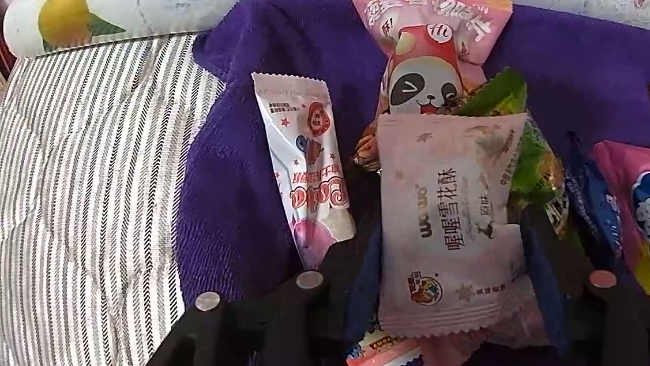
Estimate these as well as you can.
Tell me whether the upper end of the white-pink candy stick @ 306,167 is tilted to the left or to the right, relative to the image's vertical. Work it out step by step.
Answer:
Ends: upper 292,67; lower 327,264
Result: Left.
